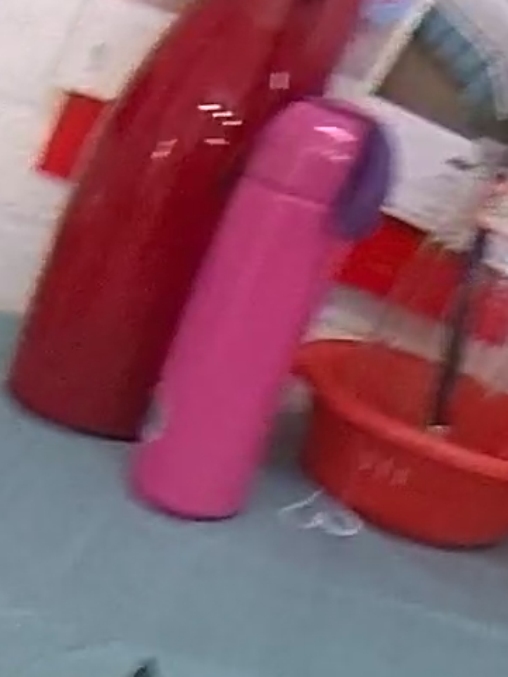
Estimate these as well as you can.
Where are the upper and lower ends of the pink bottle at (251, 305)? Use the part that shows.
(348, 105) and (175, 514)

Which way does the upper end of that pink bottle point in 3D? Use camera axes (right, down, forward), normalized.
x=0.33, y=-0.91, z=-0.26

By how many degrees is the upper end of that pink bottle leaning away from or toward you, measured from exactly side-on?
14° toward

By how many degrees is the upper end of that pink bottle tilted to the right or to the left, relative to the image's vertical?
23° right

